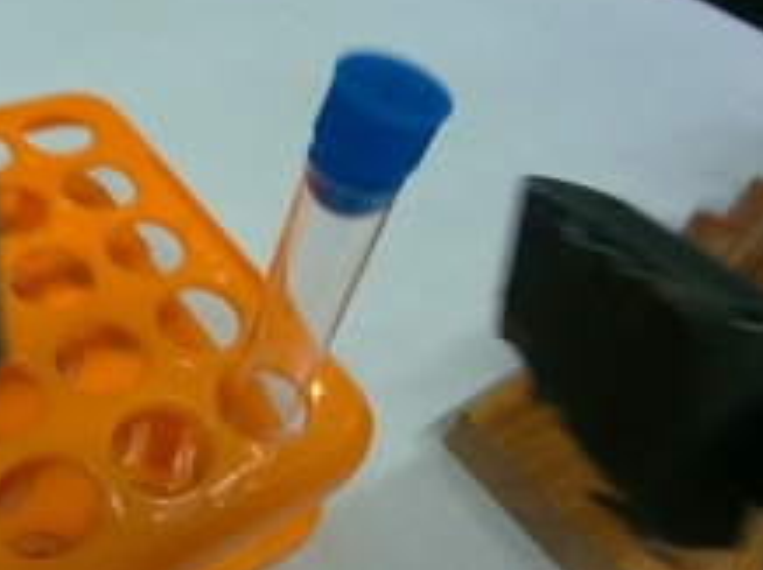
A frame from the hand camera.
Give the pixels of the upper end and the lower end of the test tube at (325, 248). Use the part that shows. (402, 59) and (248, 436)
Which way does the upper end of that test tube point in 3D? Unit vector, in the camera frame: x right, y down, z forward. [0.33, -0.66, -0.67]
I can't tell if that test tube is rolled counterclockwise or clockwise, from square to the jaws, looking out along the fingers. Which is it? Clockwise
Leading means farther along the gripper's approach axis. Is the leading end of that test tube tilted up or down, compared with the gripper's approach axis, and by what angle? Down by 66 deg
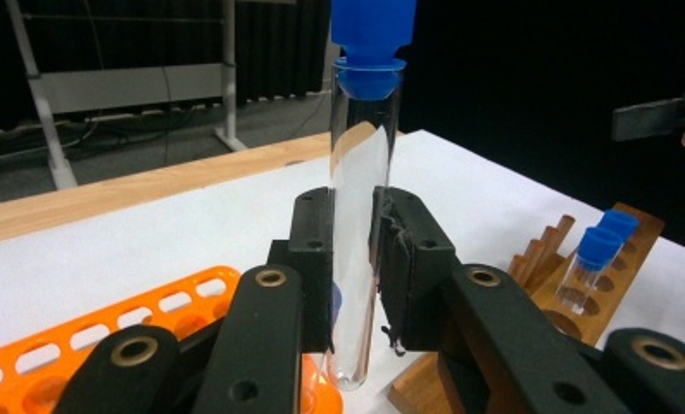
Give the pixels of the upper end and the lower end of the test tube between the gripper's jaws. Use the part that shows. (364, 58) and (348, 390)
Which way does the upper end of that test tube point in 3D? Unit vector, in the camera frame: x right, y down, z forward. [0.02, -0.88, -0.47]
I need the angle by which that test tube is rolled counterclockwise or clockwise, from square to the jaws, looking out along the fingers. 0 deg
